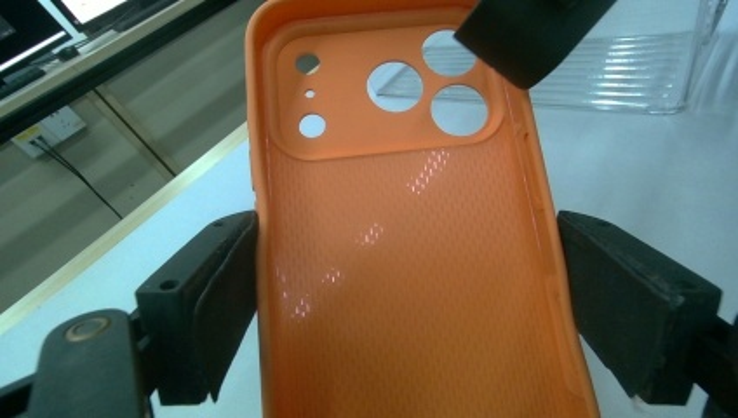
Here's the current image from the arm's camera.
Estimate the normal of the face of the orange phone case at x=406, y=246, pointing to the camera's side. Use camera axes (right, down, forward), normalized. (0.00, -0.21, -0.98)
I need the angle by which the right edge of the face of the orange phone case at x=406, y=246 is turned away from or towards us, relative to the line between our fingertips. 0°
